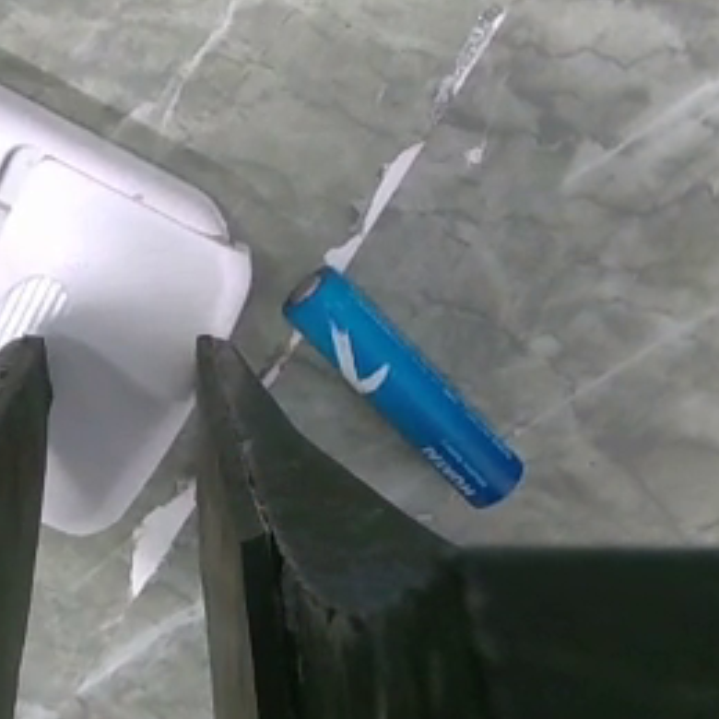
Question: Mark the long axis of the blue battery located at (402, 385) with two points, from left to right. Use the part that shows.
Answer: (299, 287) and (511, 489)

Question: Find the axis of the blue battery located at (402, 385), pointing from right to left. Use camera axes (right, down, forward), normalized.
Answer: x=-0.68, y=-0.65, z=-0.34

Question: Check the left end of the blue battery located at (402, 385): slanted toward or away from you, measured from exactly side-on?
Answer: Toward me

